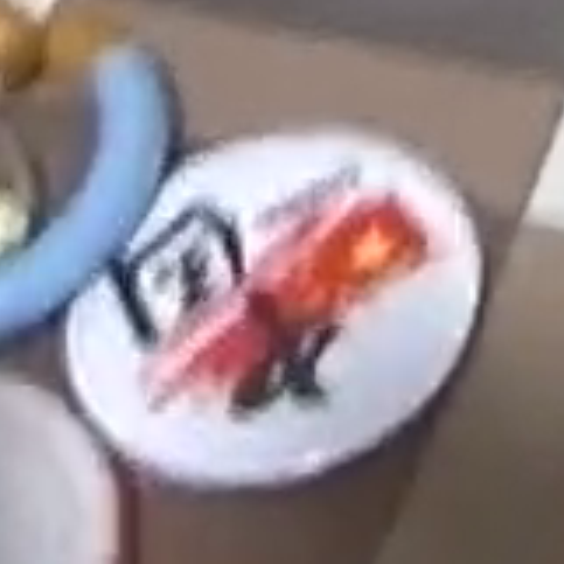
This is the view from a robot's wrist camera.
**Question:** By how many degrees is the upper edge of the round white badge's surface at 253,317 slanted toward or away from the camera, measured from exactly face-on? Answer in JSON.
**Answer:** {"direction": "away", "degrees": 33}

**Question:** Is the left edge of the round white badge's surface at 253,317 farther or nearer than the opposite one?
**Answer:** farther

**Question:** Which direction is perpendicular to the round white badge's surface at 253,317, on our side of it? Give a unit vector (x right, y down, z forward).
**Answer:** (-0.27, -0.54, -0.79)

